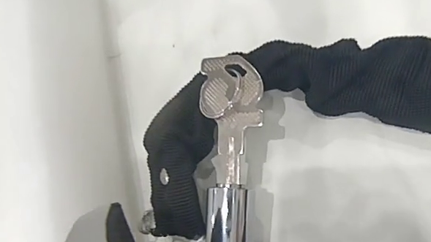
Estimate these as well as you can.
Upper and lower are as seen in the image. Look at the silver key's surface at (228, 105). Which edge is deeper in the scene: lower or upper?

upper

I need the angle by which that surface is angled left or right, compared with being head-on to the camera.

left by 8°

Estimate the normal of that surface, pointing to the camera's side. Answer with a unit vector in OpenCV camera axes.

x=-0.17, y=-0.34, z=-0.93

